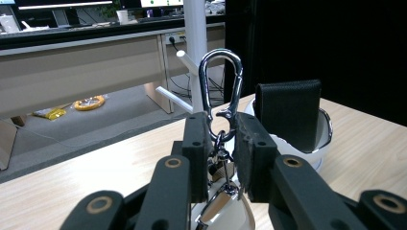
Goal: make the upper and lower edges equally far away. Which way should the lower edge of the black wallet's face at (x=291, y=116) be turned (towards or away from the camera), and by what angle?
Turn it towards the camera by 17°.
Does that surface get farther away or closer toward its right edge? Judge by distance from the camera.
Farther away.
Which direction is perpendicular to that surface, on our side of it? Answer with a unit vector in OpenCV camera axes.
x=0.12, y=0.25, z=-0.96
